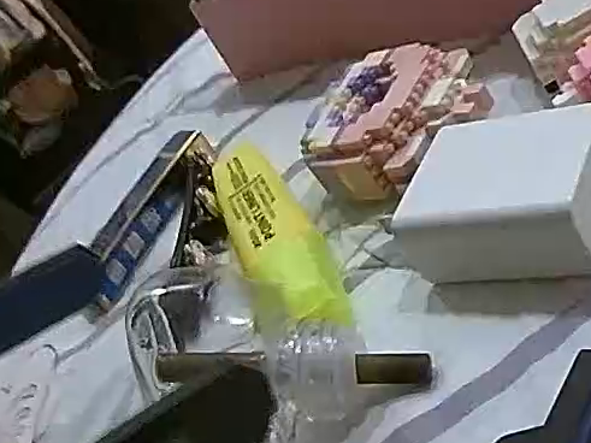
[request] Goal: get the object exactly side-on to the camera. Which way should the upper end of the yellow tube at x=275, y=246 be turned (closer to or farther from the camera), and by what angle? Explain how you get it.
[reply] Ends: upper x=230, y=149; lower x=327, y=340
Axis, lower to upper (right, down, forward): [-0.28, -0.45, 0.85]
Result: turn it 59° closer to the camera
